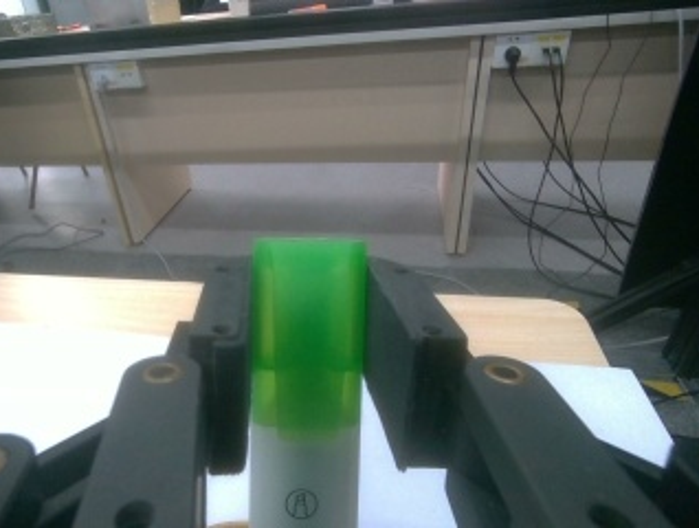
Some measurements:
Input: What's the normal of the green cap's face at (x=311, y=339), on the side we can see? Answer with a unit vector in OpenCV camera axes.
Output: x=0.16, y=0.10, z=-0.98
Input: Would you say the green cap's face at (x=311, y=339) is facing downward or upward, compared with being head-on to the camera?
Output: Down.
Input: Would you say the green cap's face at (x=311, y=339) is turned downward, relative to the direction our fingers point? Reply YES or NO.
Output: NO
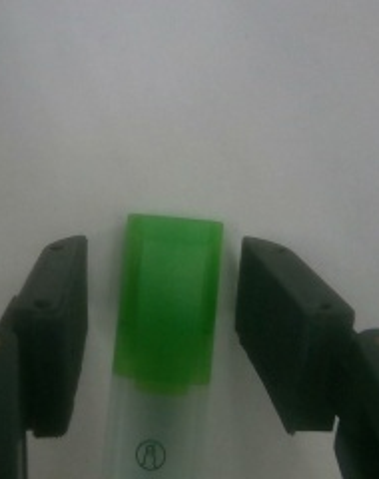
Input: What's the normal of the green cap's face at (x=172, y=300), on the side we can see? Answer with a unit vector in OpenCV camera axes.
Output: x=0.06, y=-0.13, z=-0.99
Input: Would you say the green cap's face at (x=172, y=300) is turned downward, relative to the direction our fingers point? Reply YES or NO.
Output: NO
